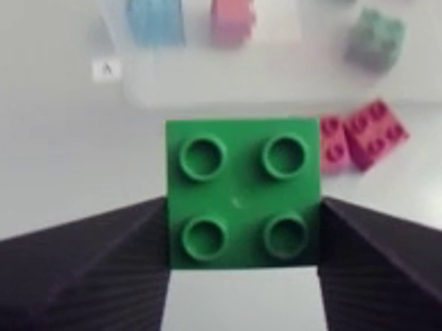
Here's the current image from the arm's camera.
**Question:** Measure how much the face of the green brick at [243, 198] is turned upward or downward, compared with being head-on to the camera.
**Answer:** down by 7 deg

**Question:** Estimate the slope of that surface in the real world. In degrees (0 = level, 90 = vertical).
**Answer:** 24 deg

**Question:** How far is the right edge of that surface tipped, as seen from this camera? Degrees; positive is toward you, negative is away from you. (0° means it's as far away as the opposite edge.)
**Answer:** 1

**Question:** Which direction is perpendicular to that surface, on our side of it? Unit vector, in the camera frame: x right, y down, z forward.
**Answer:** [-0.06, 0.06, -1.00]

